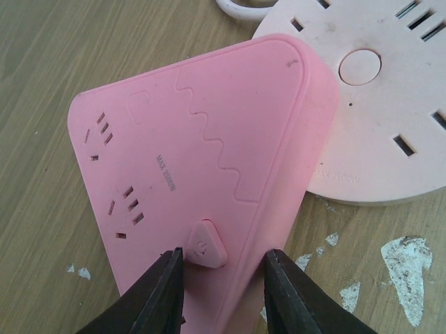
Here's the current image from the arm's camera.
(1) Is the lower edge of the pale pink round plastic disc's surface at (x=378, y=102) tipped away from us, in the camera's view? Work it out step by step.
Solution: Normal (right, down, forward): (-0.43, -0.20, -0.88)
Result: No.
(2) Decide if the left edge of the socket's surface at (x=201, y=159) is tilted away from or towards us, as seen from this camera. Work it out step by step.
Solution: Normal (right, down, forward): (-0.56, -0.08, -0.82)
Result: Away from us.
